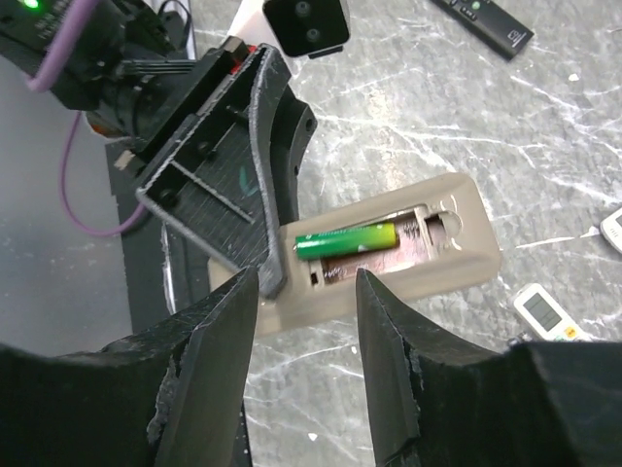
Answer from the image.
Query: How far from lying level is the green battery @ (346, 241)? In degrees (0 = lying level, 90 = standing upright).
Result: 7°
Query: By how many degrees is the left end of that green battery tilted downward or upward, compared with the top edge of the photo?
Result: 8° downward
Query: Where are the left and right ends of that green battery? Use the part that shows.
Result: (295, 248) and (397, 234)
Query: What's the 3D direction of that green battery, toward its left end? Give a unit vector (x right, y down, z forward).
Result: (-0.97, 0.14, 0.20)
